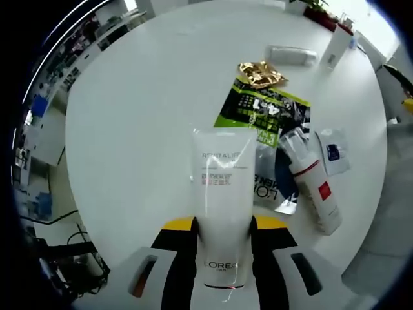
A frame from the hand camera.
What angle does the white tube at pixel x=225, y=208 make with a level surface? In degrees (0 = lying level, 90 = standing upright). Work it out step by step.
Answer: Ends: upper x=224, y=128; lower x=225, y=287
Axis, lower to upper (right, down, forward): [-0.02, -1.00, -0.04]
Up: [-0.15, -0.28, -0.95]
Result: 19 degrees
